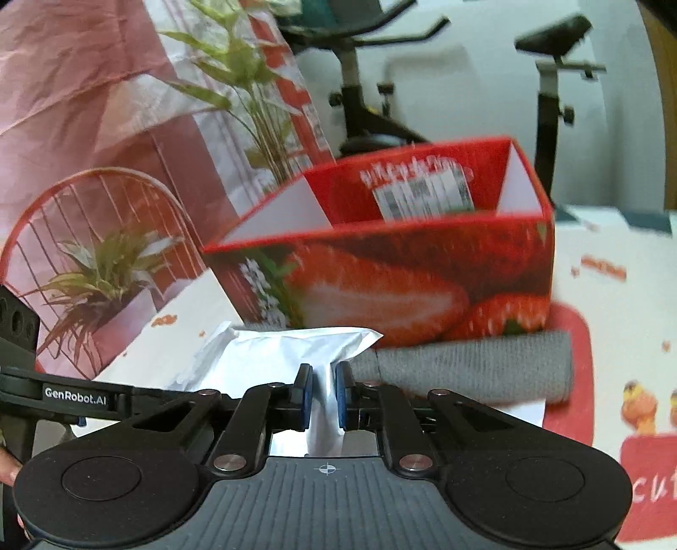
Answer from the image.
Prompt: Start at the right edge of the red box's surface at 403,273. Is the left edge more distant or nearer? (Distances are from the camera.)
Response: More distant

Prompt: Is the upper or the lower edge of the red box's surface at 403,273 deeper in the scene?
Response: The lower edge

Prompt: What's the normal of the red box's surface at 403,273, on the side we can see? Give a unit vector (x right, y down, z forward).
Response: x=-0.39, y=0.58, z=-0.72

